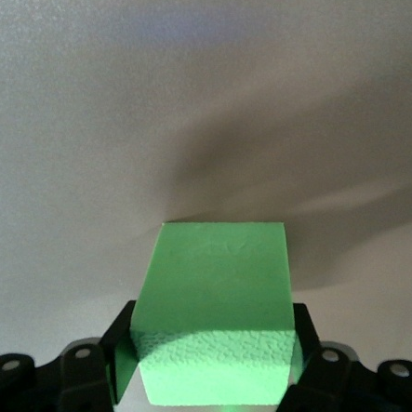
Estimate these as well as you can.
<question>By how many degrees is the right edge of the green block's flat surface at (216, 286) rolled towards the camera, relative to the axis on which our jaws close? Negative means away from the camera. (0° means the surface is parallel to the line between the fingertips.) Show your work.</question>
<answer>Normal (right, down, forward): (-0.07, -0.78, -0.62)
Line between the fingertips: (1.00, -0.02, -0.10)
Result: 0</answer>
